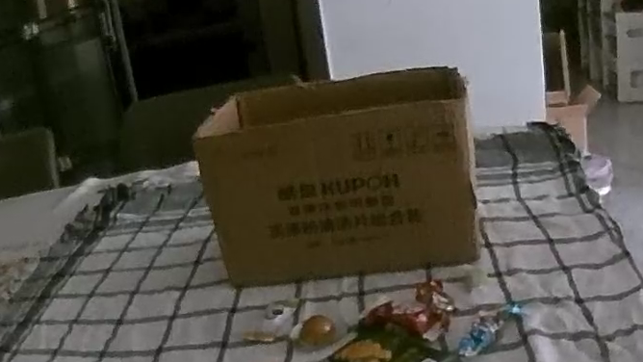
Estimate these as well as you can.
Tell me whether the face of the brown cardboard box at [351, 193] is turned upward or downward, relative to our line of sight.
down
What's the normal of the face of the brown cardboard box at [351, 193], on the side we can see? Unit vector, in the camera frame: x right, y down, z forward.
(-0.13, 0.39, -0.91)
